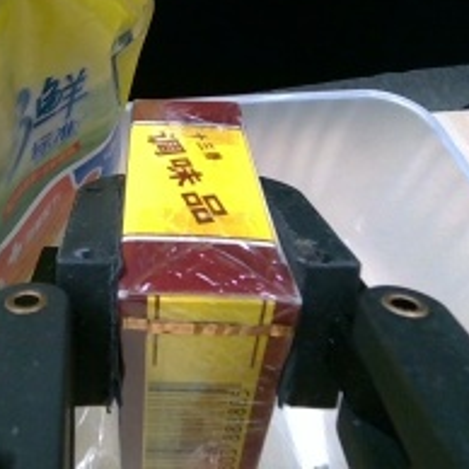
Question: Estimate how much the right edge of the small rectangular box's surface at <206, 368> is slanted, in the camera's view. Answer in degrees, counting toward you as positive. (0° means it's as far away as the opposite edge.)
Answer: -7

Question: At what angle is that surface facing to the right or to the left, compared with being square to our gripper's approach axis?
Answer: 2° to the left.

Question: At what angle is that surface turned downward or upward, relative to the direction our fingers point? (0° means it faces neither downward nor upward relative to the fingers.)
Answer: 15° downward.

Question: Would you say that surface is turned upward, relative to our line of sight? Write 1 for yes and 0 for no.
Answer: 0

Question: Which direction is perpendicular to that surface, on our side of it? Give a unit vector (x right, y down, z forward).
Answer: x=0.13, y=0.61, z=-0.78

